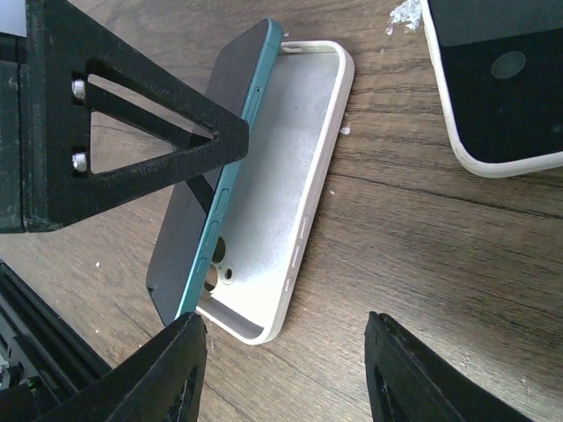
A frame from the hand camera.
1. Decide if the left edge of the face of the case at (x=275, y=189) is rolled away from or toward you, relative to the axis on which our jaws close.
Away
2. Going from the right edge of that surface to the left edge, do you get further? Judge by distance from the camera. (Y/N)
Y
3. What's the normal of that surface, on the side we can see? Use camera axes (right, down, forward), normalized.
(-0.58, -0.08, -0.81)
